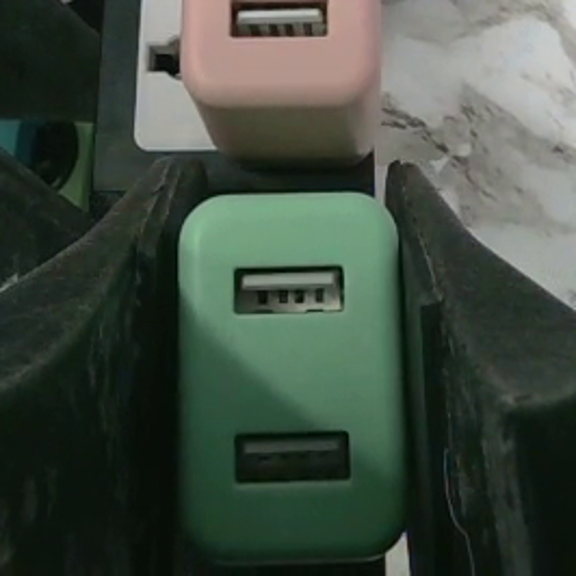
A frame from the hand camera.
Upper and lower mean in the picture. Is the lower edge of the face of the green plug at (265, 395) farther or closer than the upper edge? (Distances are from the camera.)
Farther.
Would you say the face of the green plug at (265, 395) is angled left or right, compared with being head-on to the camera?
Left.
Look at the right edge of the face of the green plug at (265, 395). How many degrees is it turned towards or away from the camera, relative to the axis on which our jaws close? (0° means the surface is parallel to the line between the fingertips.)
Towards the camera by 6 degrees.
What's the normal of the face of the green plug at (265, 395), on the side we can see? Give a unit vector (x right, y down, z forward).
(-0.15, 0.10, -0.98)
